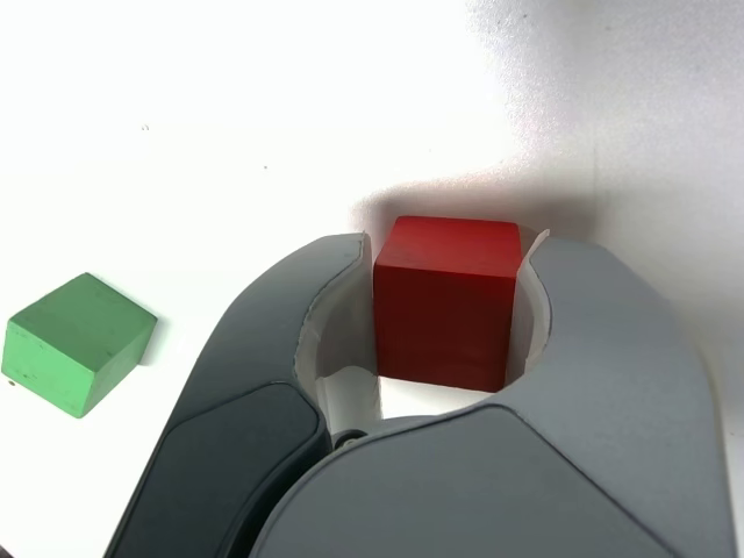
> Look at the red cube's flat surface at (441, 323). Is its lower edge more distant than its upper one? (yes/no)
yes
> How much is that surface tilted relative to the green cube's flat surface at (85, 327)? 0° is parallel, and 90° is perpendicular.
80°
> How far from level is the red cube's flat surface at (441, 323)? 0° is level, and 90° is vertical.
6°
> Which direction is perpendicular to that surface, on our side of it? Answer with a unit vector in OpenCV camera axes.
x=-0.22, y=0.39, z=-0.89
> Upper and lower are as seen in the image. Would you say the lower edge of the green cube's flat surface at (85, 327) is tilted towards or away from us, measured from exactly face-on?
towards
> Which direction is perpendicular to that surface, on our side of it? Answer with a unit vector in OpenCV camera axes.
x=0.52, y=-0.61, z=-0.60
